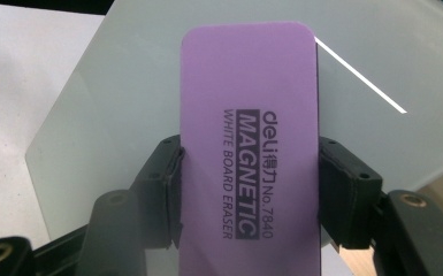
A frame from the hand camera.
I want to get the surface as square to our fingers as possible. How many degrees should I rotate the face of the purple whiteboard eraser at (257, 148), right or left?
turn it 7° right
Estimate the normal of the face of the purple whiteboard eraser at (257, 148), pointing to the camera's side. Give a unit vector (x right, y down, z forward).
[-0.11, -0.03, -0.99]
